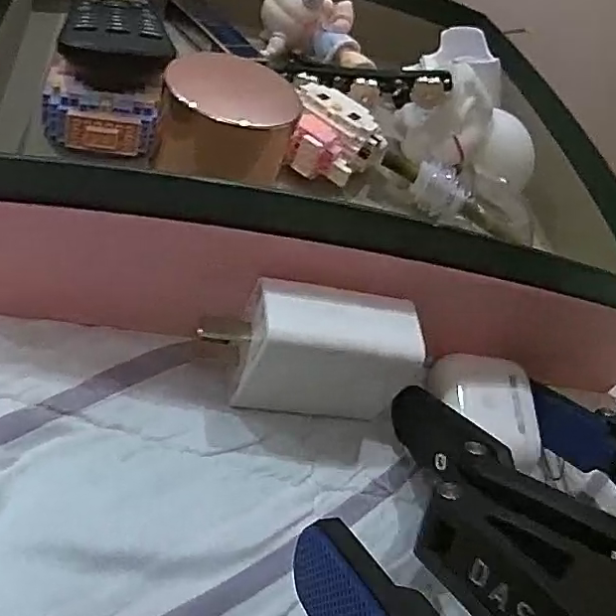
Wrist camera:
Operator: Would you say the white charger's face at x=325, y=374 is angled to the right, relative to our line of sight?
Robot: yes
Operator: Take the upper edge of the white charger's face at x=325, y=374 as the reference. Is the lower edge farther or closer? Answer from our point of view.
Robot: farther
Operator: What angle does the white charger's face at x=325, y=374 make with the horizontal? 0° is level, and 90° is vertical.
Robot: 87 degrees
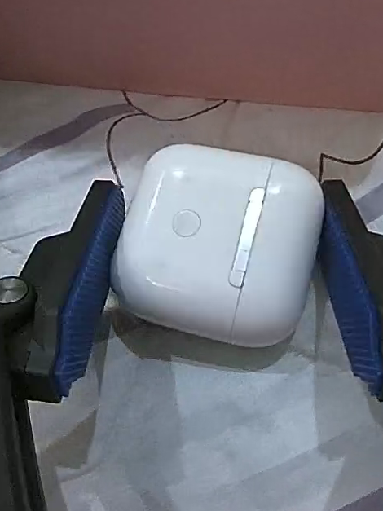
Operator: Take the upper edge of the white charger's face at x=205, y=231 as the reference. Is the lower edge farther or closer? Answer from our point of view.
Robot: closer
